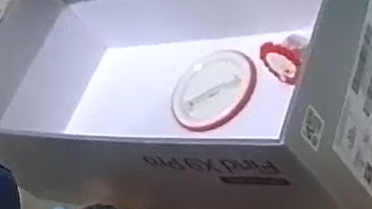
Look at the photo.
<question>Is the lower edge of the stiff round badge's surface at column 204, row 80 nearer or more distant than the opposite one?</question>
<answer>Nearer</answer>
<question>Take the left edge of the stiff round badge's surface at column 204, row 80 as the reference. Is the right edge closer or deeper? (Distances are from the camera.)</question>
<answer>Closer</answer>
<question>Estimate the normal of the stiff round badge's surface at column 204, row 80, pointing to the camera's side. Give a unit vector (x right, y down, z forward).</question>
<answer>[-0.56, -0.54, -0.63]</answer>
